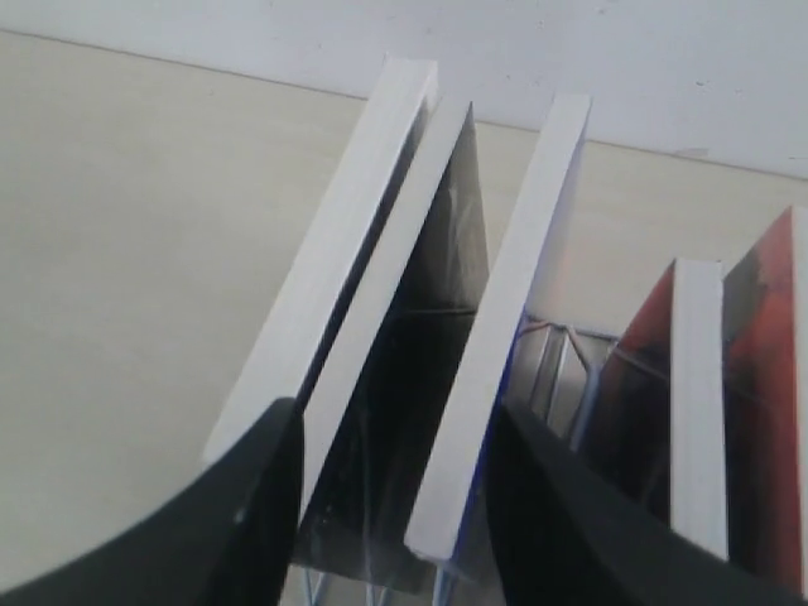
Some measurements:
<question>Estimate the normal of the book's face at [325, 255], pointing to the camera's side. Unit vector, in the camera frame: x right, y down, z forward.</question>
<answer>[-0.13, -0.44, -0.89]</answer>
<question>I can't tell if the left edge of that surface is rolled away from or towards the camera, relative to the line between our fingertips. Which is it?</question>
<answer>away</answer>
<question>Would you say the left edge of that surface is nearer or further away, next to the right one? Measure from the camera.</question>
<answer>further away</answer>
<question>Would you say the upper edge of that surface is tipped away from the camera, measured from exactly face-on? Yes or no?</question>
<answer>yes</answer>
